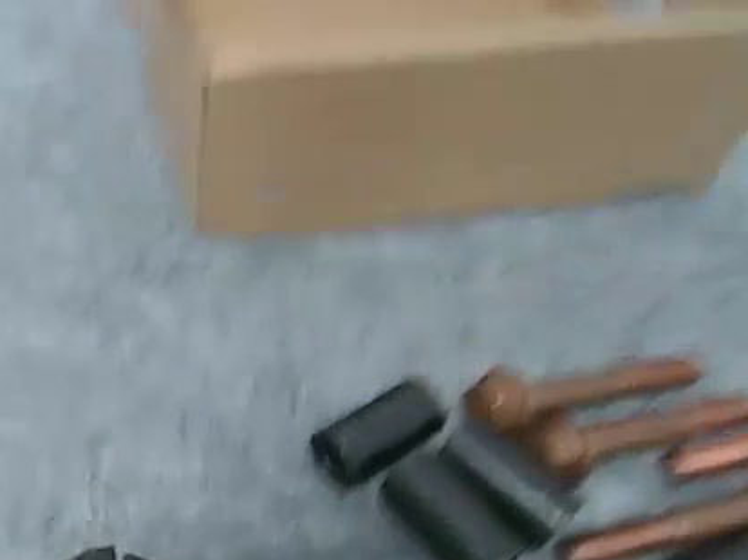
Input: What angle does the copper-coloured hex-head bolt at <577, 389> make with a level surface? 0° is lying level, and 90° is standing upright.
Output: 8 degrees
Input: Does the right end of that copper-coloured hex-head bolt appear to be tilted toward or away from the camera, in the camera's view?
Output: away from the camera
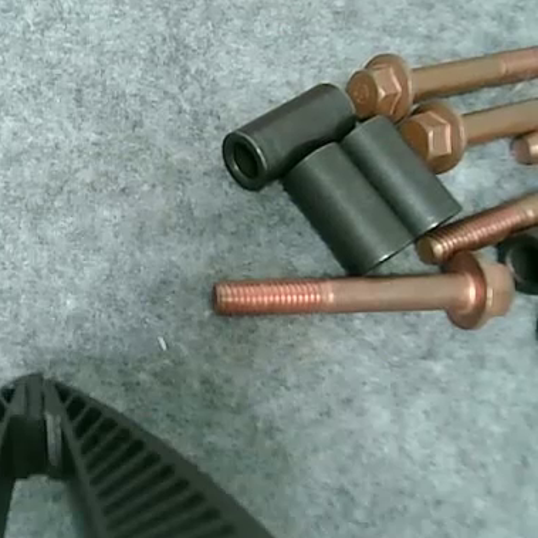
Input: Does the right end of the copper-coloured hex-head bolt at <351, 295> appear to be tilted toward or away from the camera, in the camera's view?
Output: away from the camera
